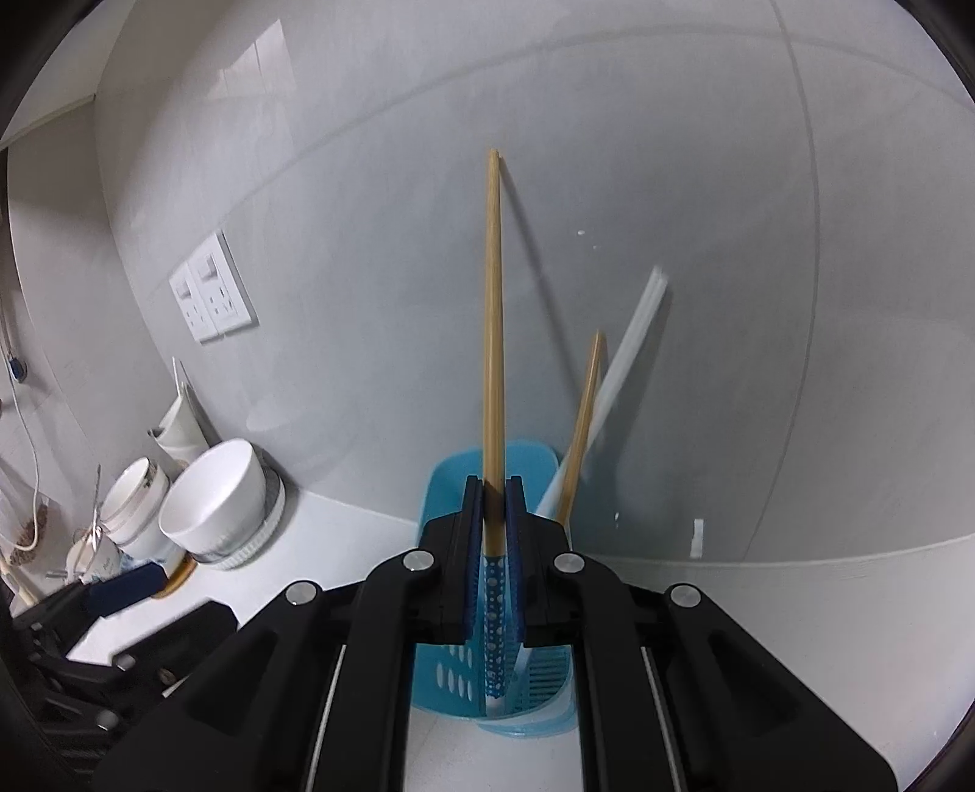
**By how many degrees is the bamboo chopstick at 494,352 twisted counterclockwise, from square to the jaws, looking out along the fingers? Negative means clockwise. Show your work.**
Ends: upper 493,148; lower 494,556
Axis, lower to upper (right, down, forward): (0.00, -0.99, 0.15)
Fingers: (0.02, -0.25, 0.97)
Result: 0

